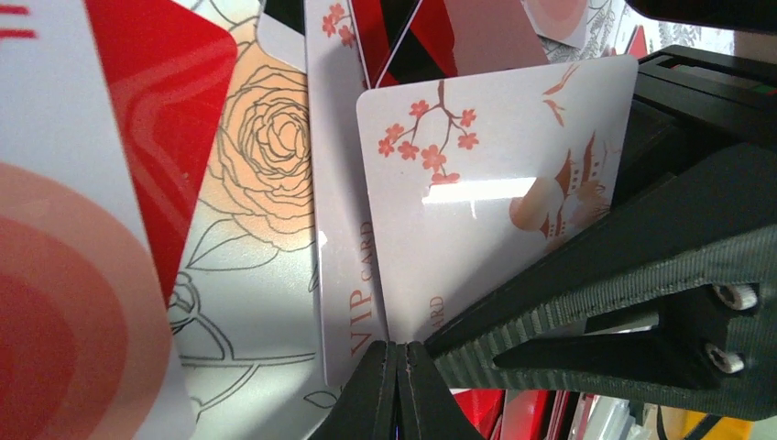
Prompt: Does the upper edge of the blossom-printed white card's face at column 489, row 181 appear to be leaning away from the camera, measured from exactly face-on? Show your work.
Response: Normal (right, down, forward): (0.10, 0.41, -0.91)
Result: no

